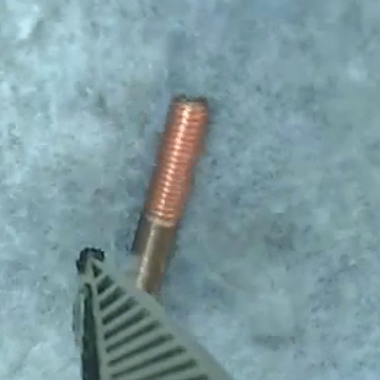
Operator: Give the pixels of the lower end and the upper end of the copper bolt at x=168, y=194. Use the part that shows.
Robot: x=142, y=290 and x=194, y=97
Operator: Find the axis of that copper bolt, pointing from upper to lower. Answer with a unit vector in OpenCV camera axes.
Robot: x=-0.24, y=0.88, z=0.42
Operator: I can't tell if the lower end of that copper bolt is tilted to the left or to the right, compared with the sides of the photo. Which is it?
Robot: to the left
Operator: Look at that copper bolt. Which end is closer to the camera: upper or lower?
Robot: the upper end
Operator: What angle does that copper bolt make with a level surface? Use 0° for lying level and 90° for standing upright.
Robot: 1°
